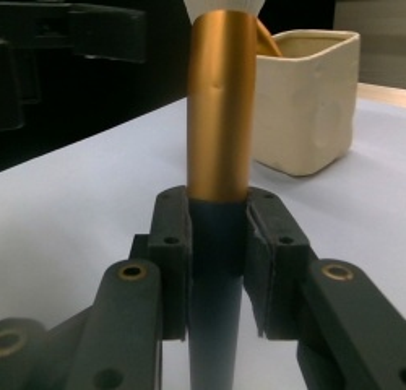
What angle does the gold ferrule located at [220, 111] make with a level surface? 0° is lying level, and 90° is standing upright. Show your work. Ends: upper [224, 10]; lower [217, 202]
Axis, lower to upper (right, down, forward): (0.03, -0.98, -0.20)
Up: (-0.16, -0.81, -0.56)
Result: 65°.
